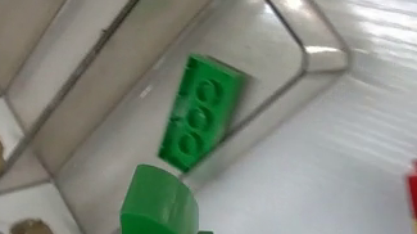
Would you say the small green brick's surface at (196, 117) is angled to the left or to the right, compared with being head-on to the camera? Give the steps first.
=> Normal (right, down, forward): [-0.45, 0.10, -0.89]
Result: left
